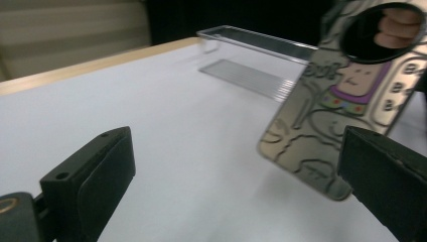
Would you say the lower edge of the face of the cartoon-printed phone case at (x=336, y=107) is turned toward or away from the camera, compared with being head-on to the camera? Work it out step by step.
Normal (right, down, forward): [-0.52, -0.36, -0.78]
Result: toward

